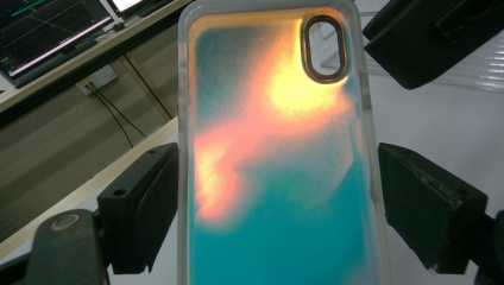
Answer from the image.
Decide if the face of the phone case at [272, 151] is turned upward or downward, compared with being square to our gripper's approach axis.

up

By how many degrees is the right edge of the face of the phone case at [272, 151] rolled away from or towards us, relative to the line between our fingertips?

0 deg

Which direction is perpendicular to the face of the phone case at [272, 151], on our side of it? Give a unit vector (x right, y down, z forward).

x=0.00, y=-0.16, z=-0.99

